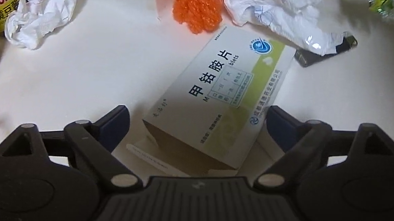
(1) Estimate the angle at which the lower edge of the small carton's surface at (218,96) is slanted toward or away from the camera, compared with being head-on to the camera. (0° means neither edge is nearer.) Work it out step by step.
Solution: Normal (right, down, forward): (0.01, -0.54, -0.84)
Result: toward the camera by 36 degrees
